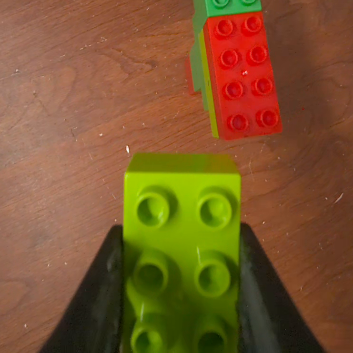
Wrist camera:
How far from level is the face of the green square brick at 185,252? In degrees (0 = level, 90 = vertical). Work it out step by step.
Normal (right, down, forward): x=0.04, y=0.24, z=-0.97
Up: x=0.07, y=0.17, z=-0.98
Result: 5°.
